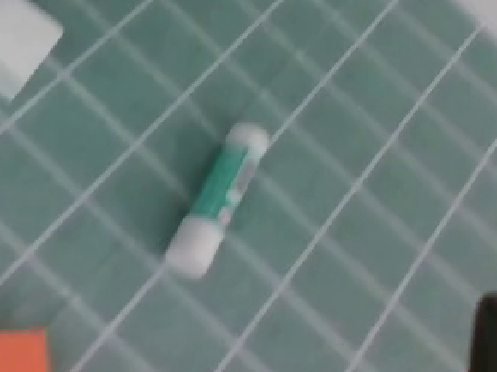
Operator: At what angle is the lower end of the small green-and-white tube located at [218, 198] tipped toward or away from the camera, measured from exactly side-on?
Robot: 35° toward
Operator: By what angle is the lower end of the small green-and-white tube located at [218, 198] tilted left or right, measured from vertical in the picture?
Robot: 27° left
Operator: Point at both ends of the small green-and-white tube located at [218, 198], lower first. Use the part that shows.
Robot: [180, 273] and [256, 125]
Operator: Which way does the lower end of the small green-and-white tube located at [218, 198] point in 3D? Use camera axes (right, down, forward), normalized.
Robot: (-0.36, 0.72, -0.60)
